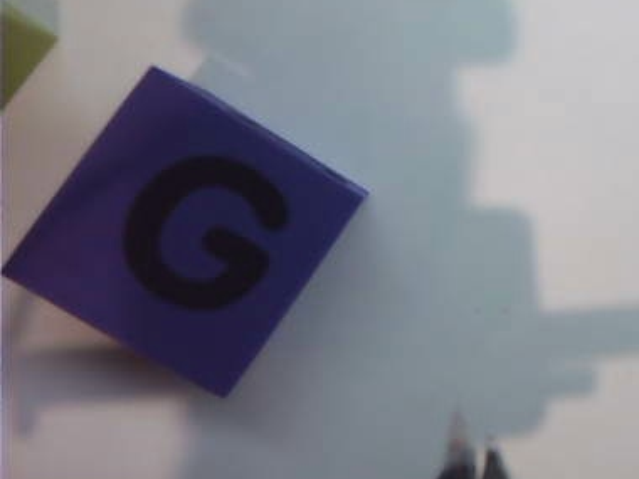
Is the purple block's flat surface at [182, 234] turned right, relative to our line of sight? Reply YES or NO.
NO

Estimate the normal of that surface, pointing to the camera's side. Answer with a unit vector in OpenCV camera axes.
(-0.08, 0.07, -0.99)

